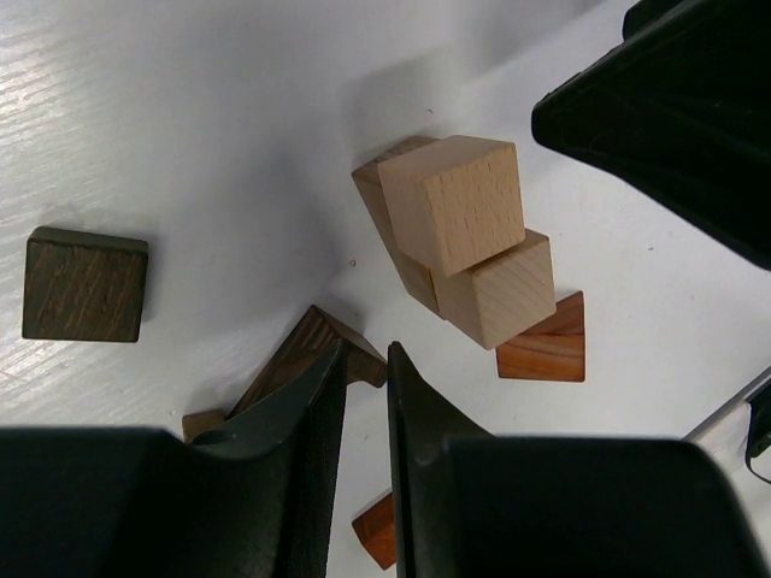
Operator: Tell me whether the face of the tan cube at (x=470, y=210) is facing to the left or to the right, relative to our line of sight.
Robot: to the right
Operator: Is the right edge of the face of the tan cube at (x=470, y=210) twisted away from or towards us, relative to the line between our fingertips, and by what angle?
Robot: 25 deg away from us
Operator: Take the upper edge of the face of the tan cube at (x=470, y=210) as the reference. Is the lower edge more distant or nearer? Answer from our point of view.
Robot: more distant
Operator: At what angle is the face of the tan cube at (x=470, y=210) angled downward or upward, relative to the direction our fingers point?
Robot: 29 deg upward
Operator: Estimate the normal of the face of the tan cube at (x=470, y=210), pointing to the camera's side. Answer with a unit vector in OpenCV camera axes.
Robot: (0.41, 0.34, -0.85)
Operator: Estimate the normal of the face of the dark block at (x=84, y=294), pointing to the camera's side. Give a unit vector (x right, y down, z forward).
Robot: (0.45, 0.33, -0.83)
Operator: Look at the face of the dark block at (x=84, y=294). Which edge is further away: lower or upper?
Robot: the lower edge
